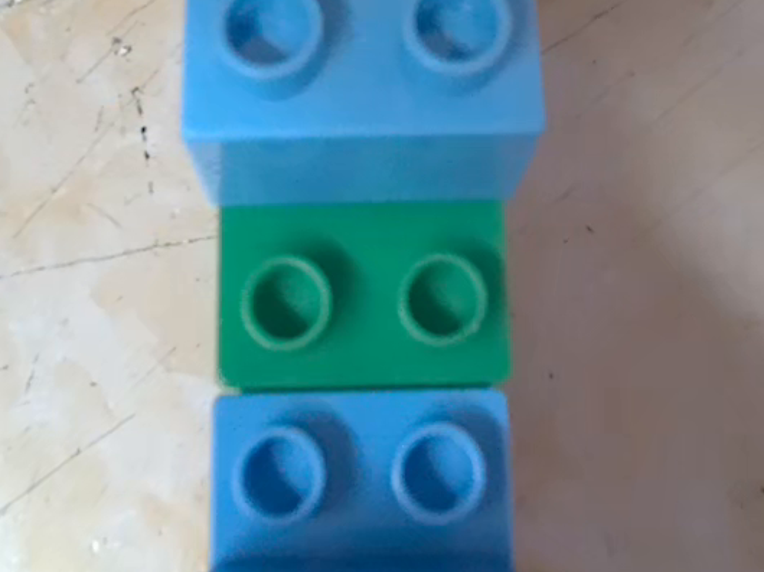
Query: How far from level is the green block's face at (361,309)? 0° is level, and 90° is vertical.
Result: 4°
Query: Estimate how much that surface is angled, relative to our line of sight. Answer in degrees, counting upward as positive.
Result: 4
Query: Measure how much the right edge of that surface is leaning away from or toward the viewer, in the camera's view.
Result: toward by 1°
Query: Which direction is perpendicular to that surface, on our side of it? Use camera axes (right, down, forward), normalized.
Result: x=0.00, y=-0.09, z=-1.00
